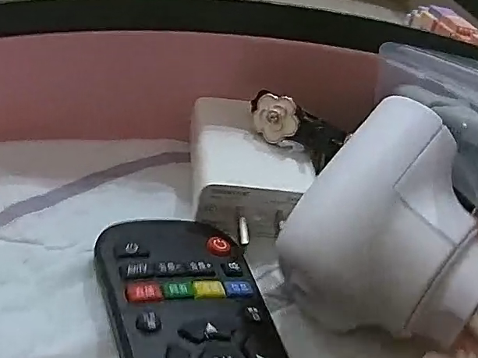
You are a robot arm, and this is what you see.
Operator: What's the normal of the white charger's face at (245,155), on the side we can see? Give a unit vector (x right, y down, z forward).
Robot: (0.14, -0.74, -0.66)
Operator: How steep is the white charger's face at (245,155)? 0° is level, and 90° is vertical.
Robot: 2°.
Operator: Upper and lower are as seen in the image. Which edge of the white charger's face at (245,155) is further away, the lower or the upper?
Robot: The upper edge.
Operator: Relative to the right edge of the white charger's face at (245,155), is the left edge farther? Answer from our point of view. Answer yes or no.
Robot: No.
